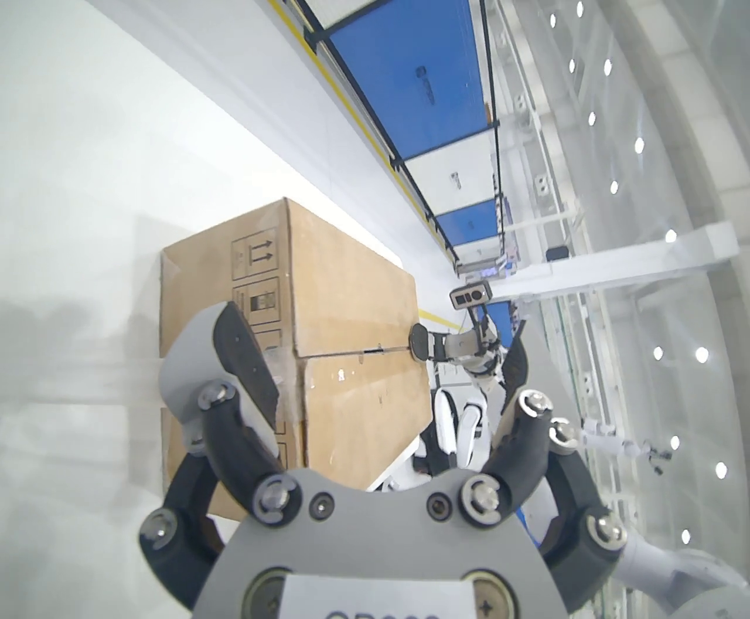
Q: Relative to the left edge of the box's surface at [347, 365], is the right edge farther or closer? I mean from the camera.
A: farther
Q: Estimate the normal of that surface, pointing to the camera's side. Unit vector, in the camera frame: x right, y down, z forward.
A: x=0.90, y=-0.16, z=-0.42
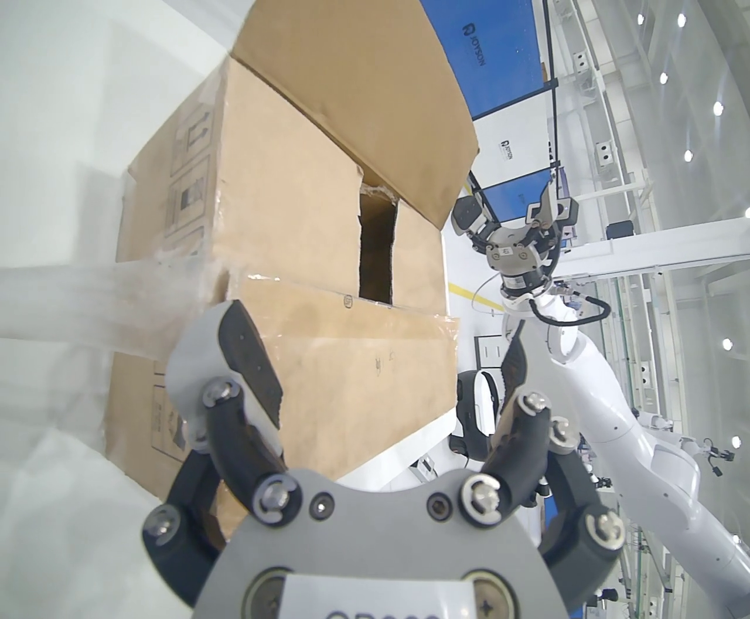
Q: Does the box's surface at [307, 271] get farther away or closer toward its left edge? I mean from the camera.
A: closer
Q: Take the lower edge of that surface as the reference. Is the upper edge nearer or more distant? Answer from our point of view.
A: more distant
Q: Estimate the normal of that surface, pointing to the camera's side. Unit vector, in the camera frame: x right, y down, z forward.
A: x=0.83, y=-0.11, z=-0.55
